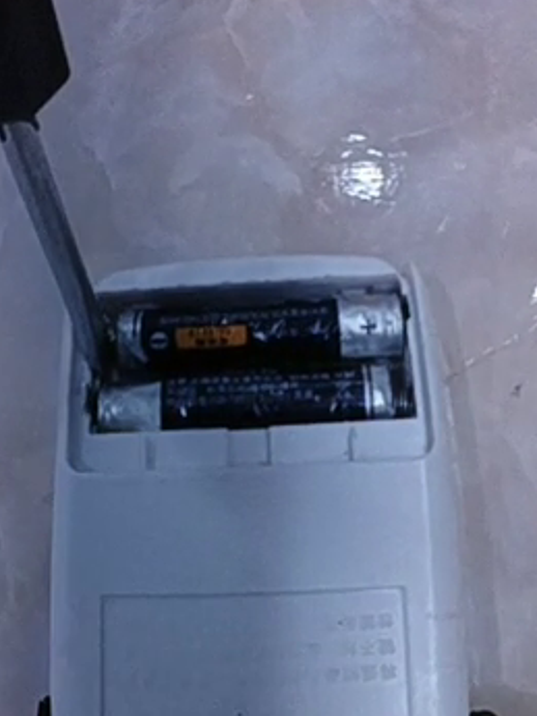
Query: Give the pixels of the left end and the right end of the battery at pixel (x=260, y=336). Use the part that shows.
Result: (x=116, y=348) and (x=404, y=324)
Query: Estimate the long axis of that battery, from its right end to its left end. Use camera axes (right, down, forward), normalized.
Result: [-1.00, 0.08, -0.01]
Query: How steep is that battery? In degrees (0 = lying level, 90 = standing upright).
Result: 17°
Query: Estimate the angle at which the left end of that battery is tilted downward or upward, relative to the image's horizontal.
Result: down by 5°
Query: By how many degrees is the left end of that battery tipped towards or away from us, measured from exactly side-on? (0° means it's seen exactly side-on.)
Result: 0°
